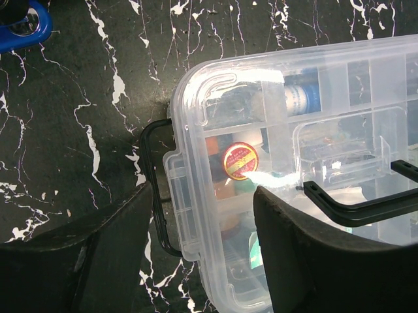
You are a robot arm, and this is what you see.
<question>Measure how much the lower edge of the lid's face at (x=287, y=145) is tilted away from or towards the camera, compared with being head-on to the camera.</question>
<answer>8° away.</answer>
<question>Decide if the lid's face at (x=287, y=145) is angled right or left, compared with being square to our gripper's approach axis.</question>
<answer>Right.</answer>
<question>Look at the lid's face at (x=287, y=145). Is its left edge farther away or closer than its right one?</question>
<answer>Closer.</answer>
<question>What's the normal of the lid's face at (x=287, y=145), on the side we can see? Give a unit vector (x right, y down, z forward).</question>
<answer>x=0.25, y=0.16, z=-0.96</answer>
